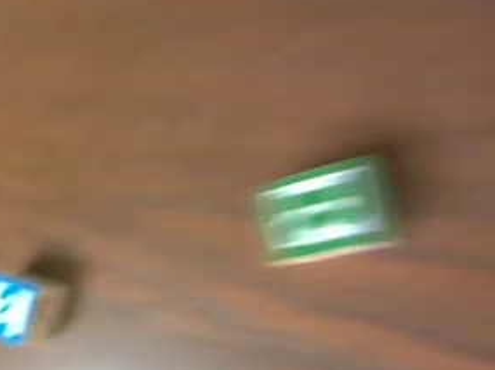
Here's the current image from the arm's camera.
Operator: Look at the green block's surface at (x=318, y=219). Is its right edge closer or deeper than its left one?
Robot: closer
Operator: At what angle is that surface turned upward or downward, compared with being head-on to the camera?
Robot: 1° up
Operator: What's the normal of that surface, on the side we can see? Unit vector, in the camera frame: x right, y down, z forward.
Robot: (-0.25, -0.06, -0.97)
